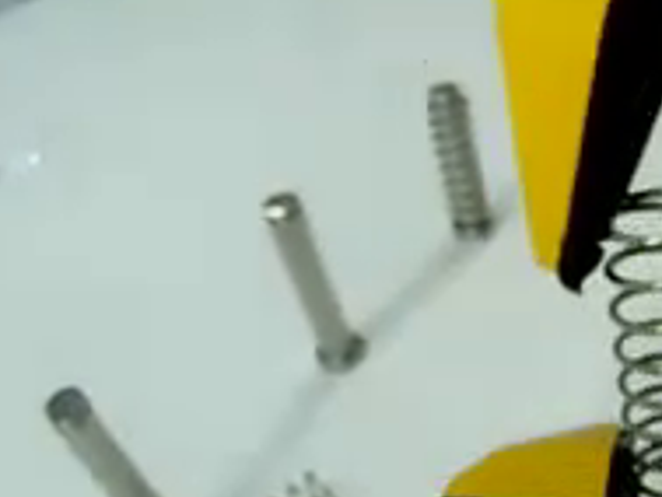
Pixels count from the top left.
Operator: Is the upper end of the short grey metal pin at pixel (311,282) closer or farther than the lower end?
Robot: closer
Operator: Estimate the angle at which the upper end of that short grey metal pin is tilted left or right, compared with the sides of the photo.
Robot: left by 22 deg
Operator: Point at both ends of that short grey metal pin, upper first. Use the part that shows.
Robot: (277,194) and (349,368)
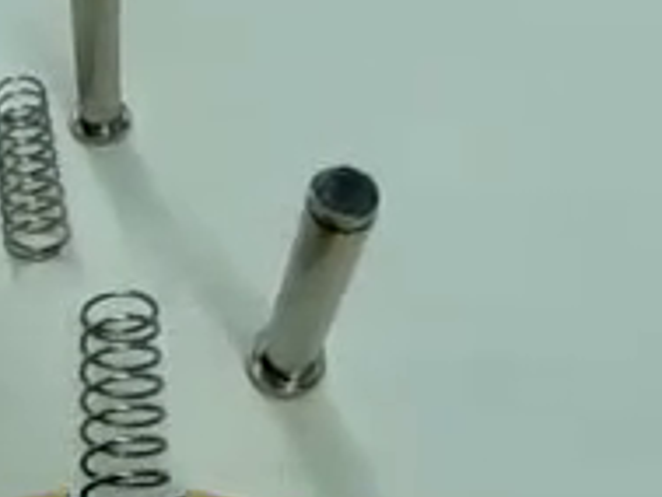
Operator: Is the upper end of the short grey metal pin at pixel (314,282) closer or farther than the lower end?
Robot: closer
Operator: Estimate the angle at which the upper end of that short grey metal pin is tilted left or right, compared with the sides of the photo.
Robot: right by 19 deg
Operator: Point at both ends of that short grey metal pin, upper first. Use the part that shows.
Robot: (352,168) and (273,394)
